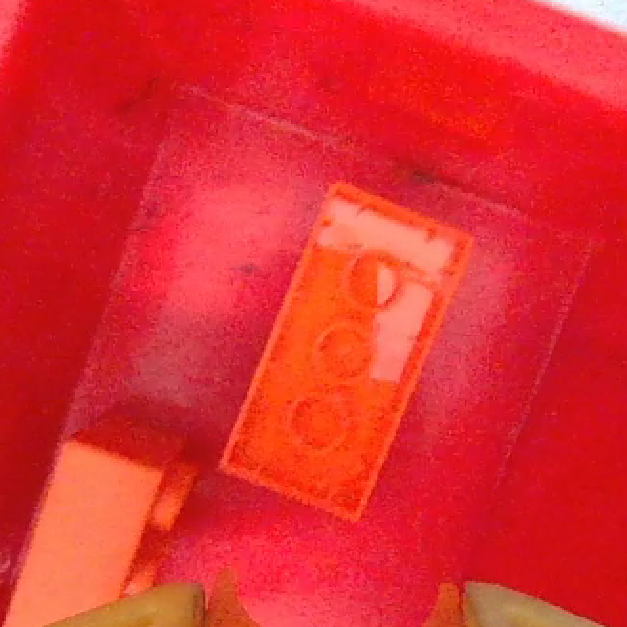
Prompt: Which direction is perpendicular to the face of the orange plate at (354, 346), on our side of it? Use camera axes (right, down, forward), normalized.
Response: (0.01, 0.03, -1.00)

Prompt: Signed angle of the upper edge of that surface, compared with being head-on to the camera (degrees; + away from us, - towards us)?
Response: -4

